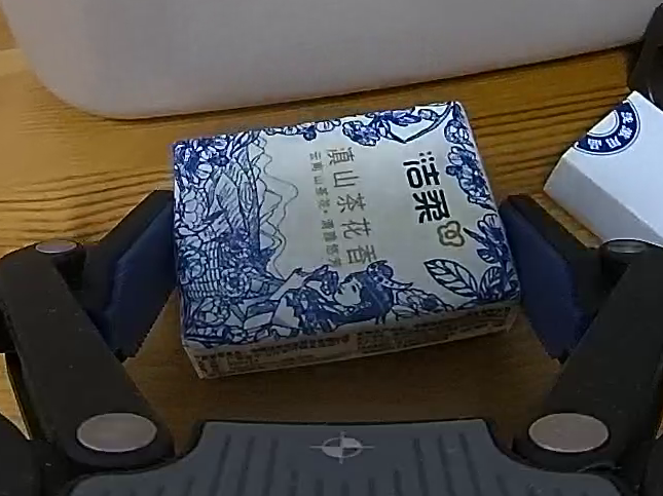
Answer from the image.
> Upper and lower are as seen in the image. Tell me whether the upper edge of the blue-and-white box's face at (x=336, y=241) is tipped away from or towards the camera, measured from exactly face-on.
away
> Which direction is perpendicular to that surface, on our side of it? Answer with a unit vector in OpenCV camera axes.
x=0.00, y=-0.41, z=-0.91
